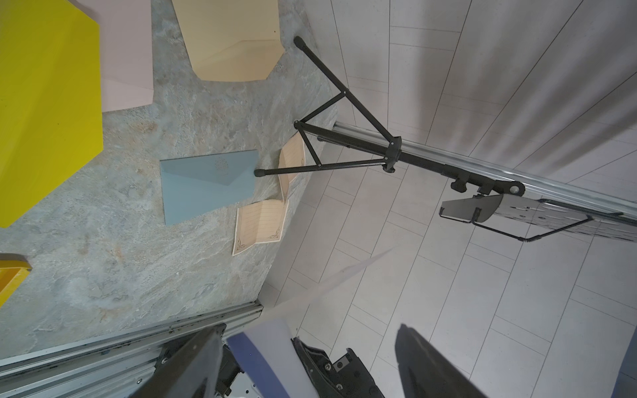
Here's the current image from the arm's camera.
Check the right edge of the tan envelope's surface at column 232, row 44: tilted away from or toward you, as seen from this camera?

away

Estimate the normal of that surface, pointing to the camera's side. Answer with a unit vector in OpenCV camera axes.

(0.86, 0.36, -0.37)

